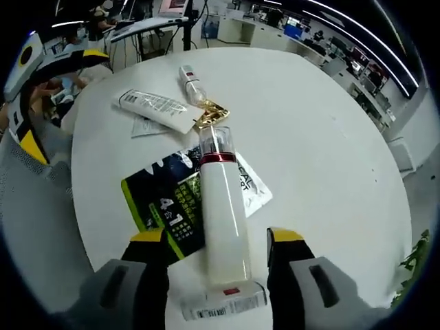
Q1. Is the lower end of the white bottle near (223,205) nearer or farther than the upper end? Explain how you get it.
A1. Ends: lower (231,283); upper (214,126)
Axis, upper to lower (right, down, forward): (0.10, 0.91, -0.41)
Result: nearer

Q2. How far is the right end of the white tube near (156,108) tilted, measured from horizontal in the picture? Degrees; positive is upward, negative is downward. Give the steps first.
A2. Ends: right (199,123); left (114,95)
Result: -19

